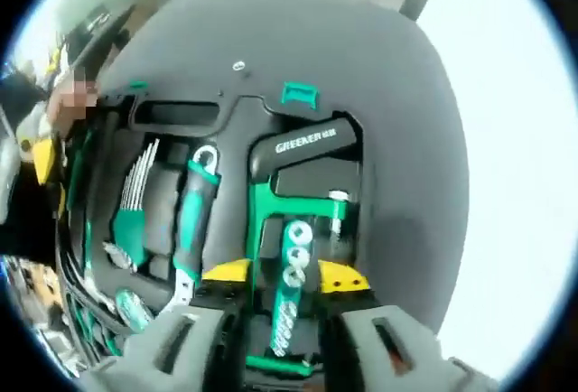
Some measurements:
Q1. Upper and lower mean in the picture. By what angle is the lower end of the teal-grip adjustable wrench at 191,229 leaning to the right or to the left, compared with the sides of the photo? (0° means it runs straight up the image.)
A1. to the left by 8 deg

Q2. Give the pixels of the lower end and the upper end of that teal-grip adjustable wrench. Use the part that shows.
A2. 185,315 and 210,144

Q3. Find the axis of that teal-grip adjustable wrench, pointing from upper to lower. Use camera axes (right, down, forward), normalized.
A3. x=-0.16, y=0.98, z=-0.11

